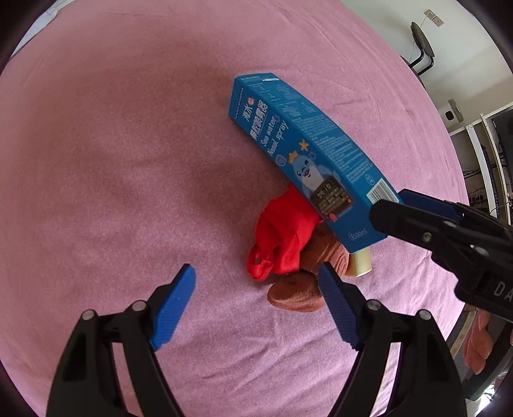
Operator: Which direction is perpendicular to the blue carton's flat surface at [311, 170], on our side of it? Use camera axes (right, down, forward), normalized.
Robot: x=-0.74, y=0.40, z=-0.54
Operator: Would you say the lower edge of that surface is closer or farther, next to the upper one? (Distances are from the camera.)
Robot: farther
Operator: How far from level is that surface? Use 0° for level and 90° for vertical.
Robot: 75°
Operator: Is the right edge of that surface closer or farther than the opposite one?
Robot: closer
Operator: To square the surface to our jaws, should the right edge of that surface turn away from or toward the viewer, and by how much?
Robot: turn it away from the viewer by 48°
